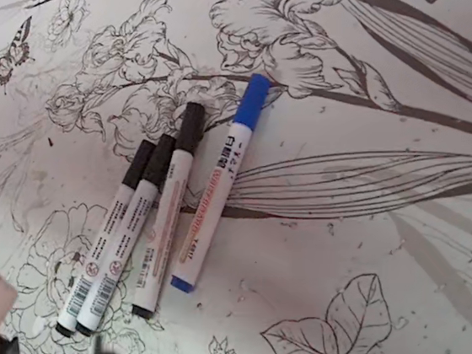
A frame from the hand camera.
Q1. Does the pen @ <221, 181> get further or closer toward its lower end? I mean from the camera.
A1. closer

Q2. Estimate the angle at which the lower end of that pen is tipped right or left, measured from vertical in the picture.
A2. 21 degrees left

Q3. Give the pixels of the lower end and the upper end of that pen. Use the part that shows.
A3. <179, 289> and <262, 75>

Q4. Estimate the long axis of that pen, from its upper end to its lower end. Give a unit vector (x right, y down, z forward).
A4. (-0.38, 0.90, -0.20)

